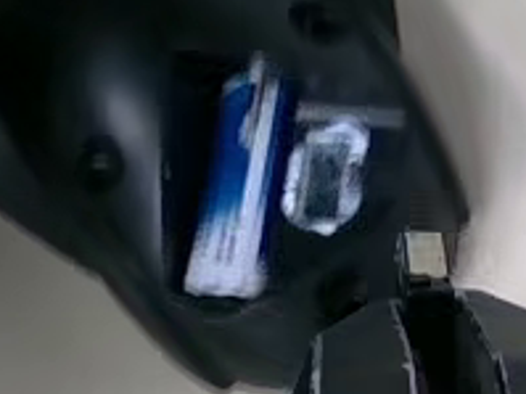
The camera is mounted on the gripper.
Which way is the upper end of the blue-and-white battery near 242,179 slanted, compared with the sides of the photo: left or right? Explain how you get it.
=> Ends: upper 265,58; lower 218,300
Result: right
